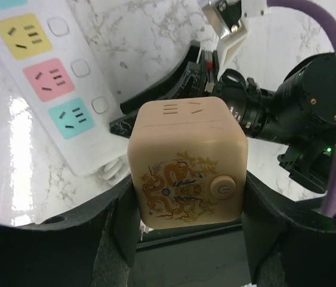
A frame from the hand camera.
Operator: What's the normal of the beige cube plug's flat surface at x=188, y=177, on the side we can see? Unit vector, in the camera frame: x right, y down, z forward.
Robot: x=-0.01, y=0.41, z=-0.91
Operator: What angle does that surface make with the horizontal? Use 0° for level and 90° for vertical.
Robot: 28 deg
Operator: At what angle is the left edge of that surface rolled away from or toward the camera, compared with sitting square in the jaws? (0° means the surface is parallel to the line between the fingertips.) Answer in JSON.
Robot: {"direction": "toward", "degrees": 5}
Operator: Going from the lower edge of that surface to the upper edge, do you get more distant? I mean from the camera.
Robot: No
